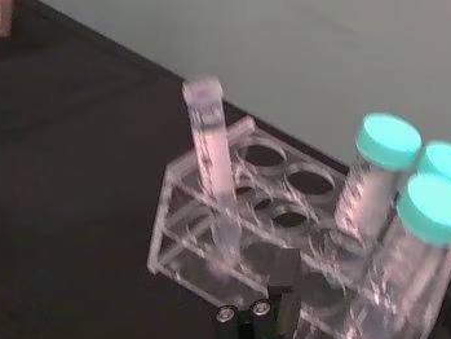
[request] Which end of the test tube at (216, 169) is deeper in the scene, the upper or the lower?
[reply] the lower end
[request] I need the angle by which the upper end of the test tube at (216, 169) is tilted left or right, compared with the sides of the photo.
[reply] left by 11°
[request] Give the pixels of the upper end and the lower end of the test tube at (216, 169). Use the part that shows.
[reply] (199, 78) and (234, 262)
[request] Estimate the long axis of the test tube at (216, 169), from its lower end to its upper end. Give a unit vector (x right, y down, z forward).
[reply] (-0.17, -0.83, -0.53)
